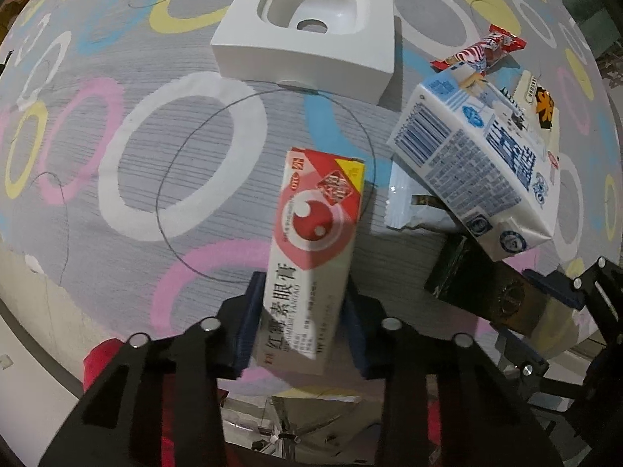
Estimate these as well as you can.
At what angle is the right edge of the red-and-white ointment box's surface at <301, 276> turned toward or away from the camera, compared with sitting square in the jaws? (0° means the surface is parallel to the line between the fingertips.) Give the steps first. Normal (right, down, forward): x=0.09, y=0.08, z=-0.99
Line between the fingertips: x=1.00, y=0.00, z=0.06
Result: 2° away.
